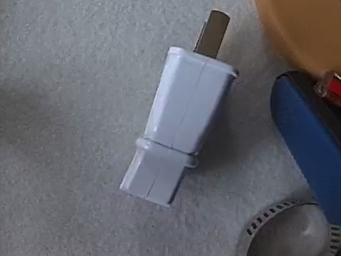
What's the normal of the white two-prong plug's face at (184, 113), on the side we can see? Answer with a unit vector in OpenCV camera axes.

(-0.09, 0.47, -0.88)

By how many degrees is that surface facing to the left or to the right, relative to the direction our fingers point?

Left by 14°

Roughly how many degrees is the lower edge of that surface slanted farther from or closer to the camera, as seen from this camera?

Farther by 26°

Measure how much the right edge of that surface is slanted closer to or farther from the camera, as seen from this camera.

Closer by 3°

